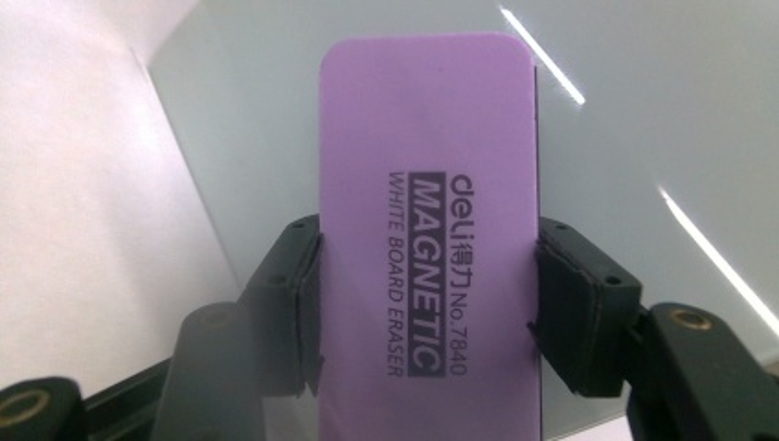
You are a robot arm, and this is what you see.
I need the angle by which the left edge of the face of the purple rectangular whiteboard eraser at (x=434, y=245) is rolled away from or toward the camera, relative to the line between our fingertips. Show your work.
Normal (right, down, forward): (-0.06, -0.05, -1.00)
Line between the fingertips: (1.00, 0.01, 0.01)
Result: Away from the camera by 4°.

